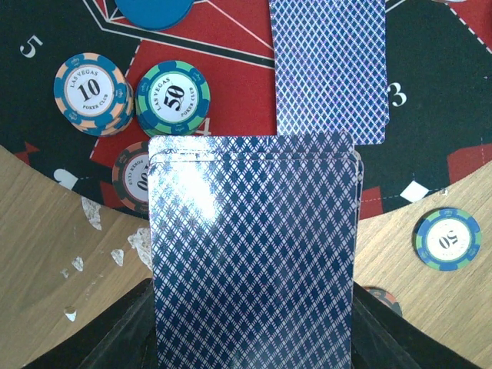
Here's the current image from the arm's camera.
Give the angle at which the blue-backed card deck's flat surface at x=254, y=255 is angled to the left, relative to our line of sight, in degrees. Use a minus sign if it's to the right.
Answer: 0
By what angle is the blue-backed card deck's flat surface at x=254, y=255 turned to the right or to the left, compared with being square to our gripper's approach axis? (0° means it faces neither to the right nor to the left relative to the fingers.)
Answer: left by 1°
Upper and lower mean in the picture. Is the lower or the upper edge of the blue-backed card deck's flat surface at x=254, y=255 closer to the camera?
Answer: upper
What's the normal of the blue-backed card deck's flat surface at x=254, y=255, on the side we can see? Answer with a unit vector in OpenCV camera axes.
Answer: (-0.02, 0.09, -1.00)
